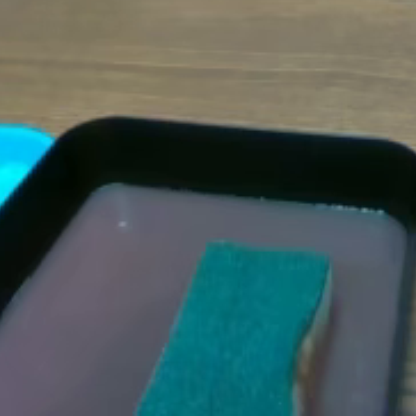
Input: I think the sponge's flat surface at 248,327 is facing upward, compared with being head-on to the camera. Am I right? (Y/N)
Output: Y
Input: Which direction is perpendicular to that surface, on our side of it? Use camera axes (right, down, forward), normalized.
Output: x=-0.11, y=-0.77, z=-0.63
